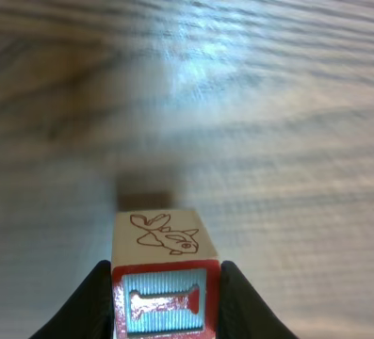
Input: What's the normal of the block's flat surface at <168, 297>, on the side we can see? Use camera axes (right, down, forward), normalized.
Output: (0.19, 0.18, -0.97)
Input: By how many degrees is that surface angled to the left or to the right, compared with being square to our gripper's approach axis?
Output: To the right by 7°.
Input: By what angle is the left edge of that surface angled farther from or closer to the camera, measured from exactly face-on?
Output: Closer to the camera by 9°.
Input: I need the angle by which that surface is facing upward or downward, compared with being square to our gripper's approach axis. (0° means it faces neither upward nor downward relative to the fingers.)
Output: Upward by 16°.
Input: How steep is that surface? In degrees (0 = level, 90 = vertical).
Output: 9°.
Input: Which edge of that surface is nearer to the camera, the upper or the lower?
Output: The upper edge.
